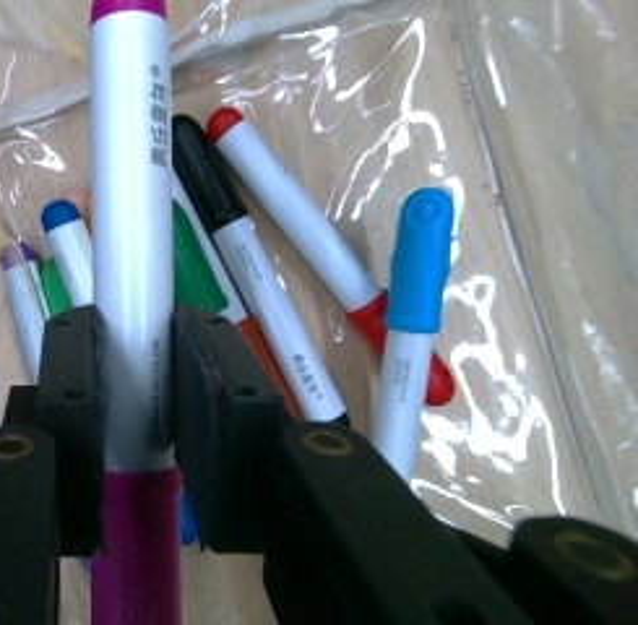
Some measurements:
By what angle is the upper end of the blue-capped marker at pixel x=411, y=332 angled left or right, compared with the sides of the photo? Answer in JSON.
{"direction": "right", "degrees": 8}
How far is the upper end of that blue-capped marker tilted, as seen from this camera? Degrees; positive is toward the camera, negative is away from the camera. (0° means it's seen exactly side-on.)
9
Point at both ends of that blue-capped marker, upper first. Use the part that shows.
x=430, y=188 and x=391, y=474
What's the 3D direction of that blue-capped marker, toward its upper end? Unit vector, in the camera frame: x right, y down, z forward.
[0.10, -0.99, -0.13]
